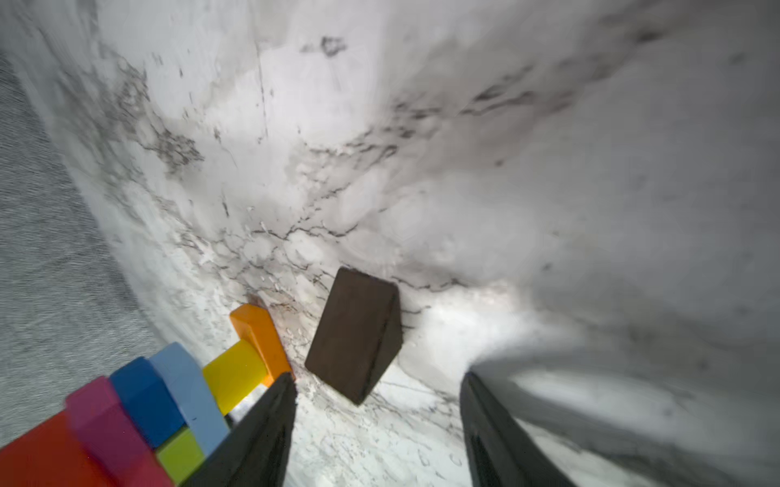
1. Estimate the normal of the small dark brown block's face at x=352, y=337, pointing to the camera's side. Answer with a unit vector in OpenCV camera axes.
[-0.46, -0.33, -0.82]
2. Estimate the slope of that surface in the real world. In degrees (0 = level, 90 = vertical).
44 deg
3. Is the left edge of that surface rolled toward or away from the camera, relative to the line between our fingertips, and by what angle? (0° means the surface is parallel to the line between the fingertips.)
away from the camera by 30 deg
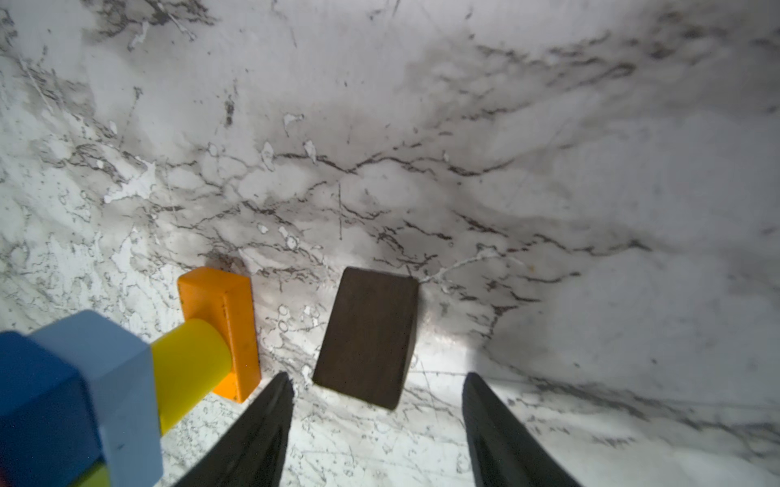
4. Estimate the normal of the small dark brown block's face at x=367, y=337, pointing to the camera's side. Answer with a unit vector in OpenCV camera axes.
[-0.19, -0.43, -0.88]
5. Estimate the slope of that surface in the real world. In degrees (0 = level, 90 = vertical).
44 deg
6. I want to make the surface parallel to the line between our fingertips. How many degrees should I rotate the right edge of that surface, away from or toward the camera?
turn it away from the camera by 14 deg
